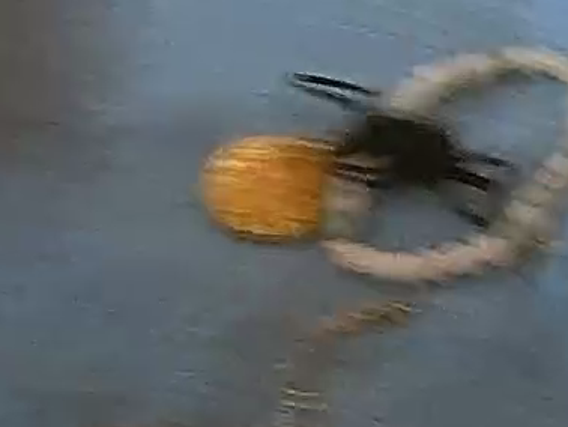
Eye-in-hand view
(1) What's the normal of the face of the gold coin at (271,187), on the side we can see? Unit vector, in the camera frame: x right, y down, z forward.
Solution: (-0.04, -0.52, -0.85)
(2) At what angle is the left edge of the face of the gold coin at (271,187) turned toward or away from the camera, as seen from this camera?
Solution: 4 degrees away
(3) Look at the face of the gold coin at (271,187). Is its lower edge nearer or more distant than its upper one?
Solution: nearer
